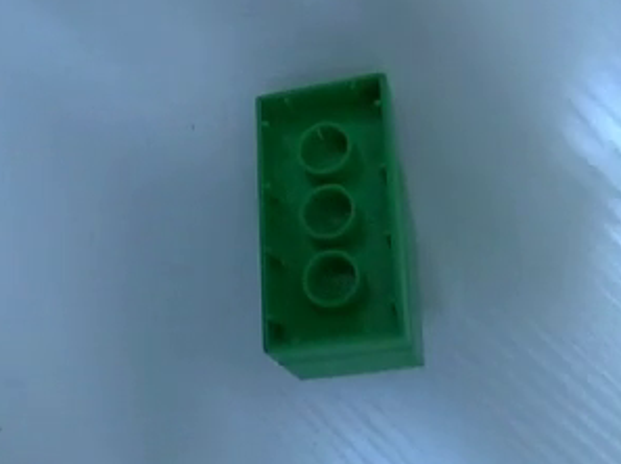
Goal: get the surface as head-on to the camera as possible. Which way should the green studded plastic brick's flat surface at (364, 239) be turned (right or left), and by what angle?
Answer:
Turn it 10 deg right.
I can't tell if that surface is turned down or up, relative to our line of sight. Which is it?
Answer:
Up.
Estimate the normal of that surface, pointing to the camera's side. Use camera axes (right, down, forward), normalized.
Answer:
(-0.22, -0.38, -0.90)
